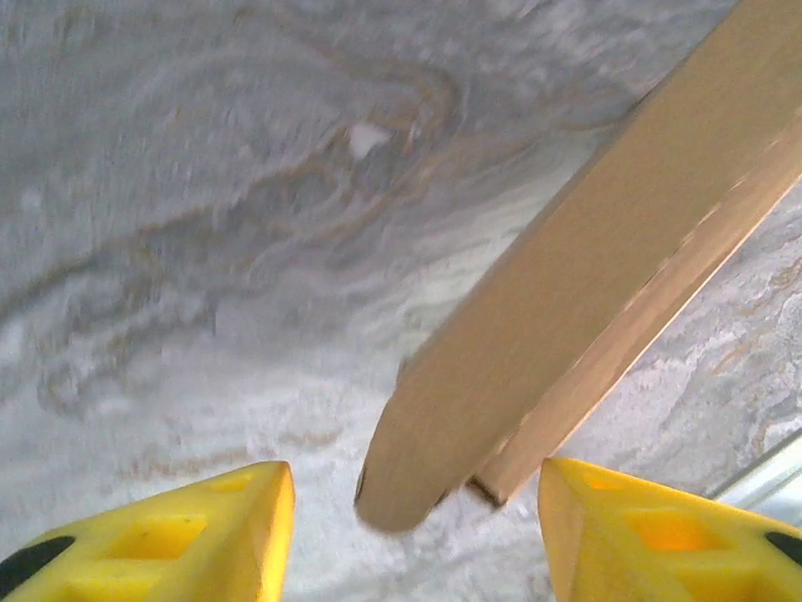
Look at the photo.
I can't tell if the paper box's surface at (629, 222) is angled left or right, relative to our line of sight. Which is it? left
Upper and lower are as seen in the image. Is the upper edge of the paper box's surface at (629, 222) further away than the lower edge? yes
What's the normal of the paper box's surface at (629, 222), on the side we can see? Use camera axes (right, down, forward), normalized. (-0.50, -0.41, -0.76)
